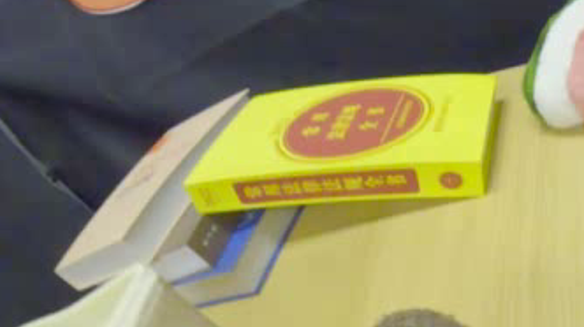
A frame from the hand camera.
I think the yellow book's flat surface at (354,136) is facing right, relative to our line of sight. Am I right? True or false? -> false
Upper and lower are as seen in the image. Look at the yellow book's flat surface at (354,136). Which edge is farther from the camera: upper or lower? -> the upper edge
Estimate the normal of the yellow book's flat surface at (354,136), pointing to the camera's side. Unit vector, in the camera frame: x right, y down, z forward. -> (-0.30, -0.79, -0.54)
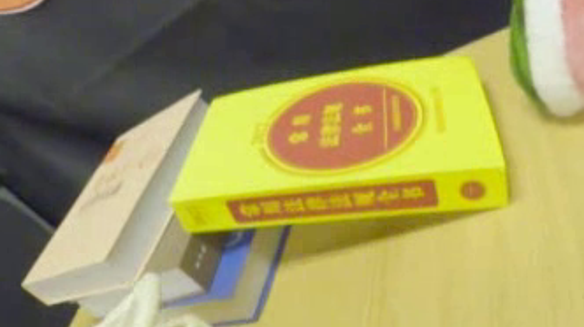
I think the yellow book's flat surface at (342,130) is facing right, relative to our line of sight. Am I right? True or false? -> false
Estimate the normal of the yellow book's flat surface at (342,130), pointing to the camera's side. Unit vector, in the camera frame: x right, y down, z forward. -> (-0.30, -0.75, -0.60)
